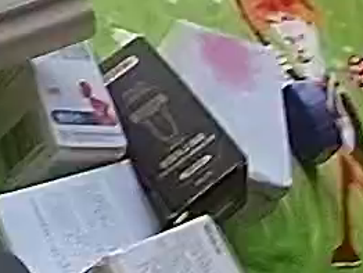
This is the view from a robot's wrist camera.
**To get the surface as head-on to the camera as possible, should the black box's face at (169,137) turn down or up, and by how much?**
Turn it down by 32°

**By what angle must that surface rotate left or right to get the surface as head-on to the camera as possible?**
Turn it right by 6°

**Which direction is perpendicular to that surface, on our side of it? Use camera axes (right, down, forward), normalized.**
[-0.08, -0.52, -0.85]

